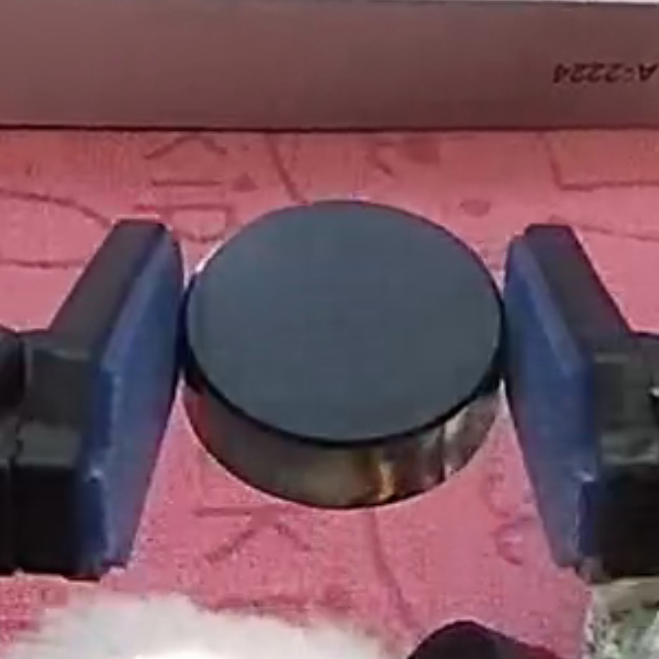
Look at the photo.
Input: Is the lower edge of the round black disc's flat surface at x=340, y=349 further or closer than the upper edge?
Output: Closer
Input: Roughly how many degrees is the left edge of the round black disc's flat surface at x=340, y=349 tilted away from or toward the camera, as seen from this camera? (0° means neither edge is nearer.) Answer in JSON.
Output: {"direction": "away", "degrees": 1}
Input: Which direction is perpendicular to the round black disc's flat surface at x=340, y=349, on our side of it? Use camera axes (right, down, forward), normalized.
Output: (-0.01, -0.63, -0.78)
